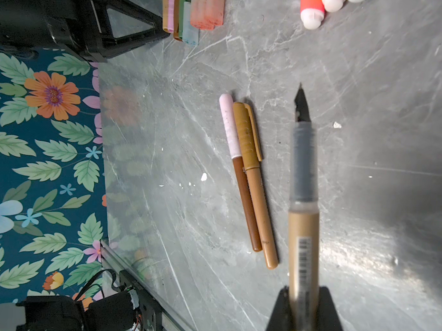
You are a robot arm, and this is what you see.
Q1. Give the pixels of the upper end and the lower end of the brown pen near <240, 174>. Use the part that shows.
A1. <222, 94> and <258, 251>

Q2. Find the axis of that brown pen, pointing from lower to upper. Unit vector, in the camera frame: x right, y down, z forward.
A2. x=-0.20, y=-0.95, z=0.22

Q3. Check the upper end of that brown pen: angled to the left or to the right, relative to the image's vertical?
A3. To the left.

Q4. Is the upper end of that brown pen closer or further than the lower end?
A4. Further.

